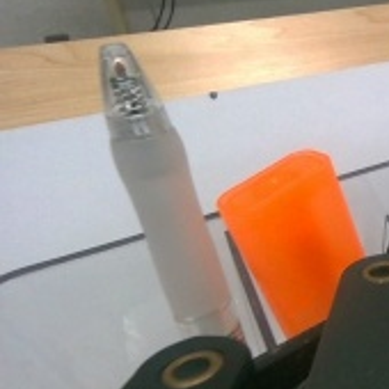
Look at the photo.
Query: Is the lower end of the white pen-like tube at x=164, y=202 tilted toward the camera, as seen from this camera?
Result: No
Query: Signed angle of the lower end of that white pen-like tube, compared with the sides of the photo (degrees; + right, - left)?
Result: 18
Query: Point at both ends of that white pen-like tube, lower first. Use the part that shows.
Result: x=213, y=348 and x=113, y=45
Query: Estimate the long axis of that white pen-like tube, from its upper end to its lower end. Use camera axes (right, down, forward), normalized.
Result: x=0.24, y=0.92, z=0.30
